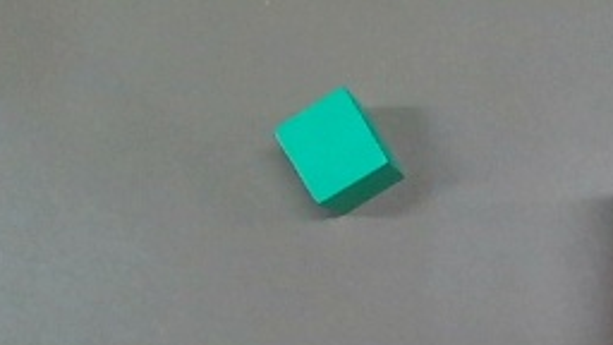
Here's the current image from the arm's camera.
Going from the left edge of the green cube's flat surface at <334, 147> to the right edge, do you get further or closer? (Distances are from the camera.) closer
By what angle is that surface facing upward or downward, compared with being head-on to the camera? 9 degrees up
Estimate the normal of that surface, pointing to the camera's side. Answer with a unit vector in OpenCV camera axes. (-0.30, -0.12, -0.95)
